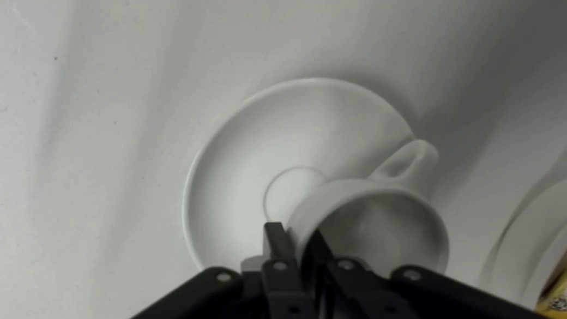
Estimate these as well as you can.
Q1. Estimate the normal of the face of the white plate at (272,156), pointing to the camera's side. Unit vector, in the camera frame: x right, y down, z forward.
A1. (0.28, 0.30, -0.91)

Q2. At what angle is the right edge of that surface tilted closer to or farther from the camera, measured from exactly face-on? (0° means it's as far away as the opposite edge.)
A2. 16° farther

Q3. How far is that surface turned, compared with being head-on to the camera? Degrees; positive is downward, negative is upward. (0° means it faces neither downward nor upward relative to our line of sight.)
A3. 18

